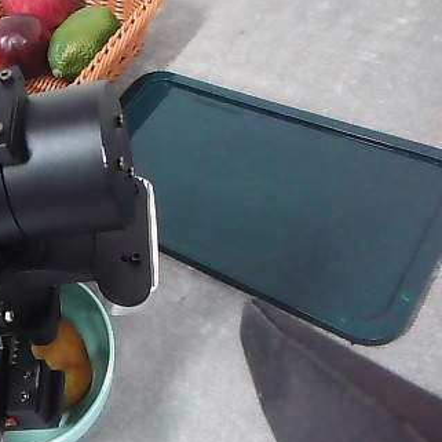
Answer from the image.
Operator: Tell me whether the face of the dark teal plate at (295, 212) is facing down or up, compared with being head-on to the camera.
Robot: up
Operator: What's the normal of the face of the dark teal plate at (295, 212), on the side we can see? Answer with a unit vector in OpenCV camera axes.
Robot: (-0.03, -0.57, -0.82)
